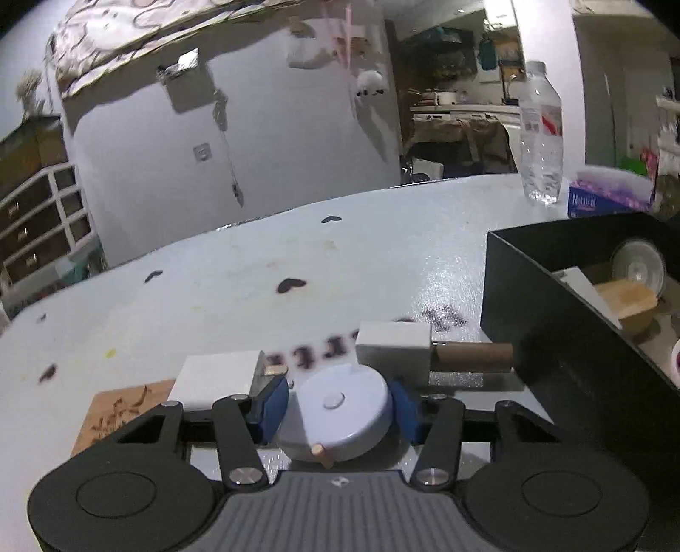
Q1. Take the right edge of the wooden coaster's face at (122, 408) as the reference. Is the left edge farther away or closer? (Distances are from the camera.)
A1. Farther away

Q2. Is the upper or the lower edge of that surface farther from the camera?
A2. Upper

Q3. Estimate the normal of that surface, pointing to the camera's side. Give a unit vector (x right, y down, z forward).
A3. x=-0.16, y=-0.86, z=-0.48

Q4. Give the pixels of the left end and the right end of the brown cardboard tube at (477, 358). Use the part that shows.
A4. (432, 357) and (522, 358)

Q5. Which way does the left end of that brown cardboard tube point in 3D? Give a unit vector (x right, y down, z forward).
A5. x=-0.96, y=0.01, z=0.27

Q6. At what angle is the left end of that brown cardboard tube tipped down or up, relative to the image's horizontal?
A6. 1 degree up

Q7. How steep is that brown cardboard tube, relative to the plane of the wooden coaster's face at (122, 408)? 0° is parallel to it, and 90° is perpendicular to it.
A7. 1 degree

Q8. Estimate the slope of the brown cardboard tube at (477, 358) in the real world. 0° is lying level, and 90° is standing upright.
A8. 0 degrees

